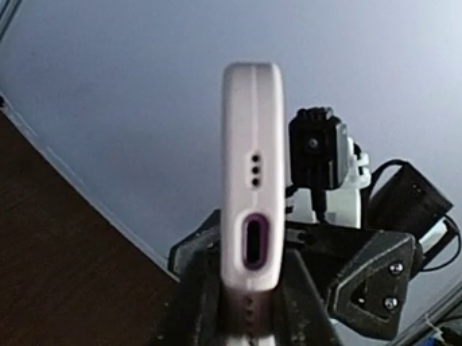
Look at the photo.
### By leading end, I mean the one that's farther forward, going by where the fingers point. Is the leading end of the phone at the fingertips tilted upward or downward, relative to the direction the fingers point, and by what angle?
Upward by 47 degrees

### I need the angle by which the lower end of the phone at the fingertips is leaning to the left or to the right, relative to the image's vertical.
To the left by 3 degrees

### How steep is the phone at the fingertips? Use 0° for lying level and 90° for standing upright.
46 degrees

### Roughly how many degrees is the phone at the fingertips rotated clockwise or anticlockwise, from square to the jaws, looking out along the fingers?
Clockwise by 3 degrees

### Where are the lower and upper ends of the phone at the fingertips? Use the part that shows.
[246, 342] and [259, 63]

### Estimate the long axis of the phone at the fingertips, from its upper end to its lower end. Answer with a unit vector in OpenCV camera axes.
[-0.05, 1.00, -0.02]

